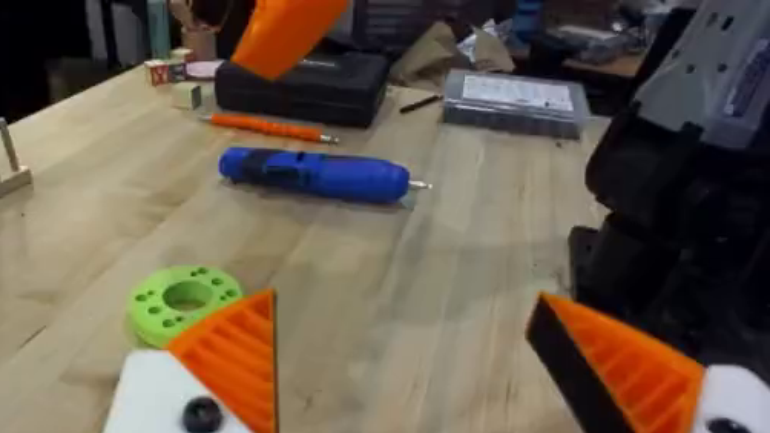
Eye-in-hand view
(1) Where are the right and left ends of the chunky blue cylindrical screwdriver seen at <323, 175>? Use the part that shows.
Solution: <429, 190> and <220, 160>
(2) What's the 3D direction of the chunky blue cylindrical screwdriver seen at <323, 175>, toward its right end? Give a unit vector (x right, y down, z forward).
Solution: [0.98, 0.17, -0.05]
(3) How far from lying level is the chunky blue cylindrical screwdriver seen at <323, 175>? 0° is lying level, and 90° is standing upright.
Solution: 1 degree
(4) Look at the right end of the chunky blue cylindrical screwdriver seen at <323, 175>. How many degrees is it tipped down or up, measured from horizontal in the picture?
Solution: 8 degrees down
